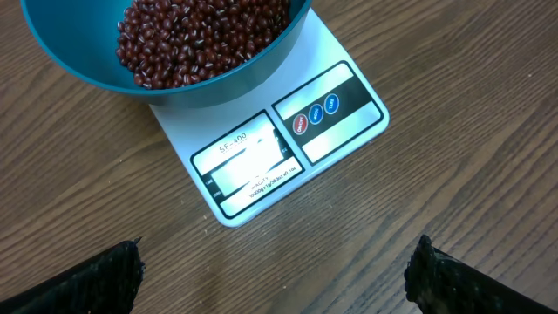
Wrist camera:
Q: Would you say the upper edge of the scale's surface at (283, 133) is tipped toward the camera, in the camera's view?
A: nope
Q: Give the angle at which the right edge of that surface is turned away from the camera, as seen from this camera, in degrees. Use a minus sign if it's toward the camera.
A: 0
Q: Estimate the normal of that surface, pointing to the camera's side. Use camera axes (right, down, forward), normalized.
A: [-0.02, -0.13, -0.99]
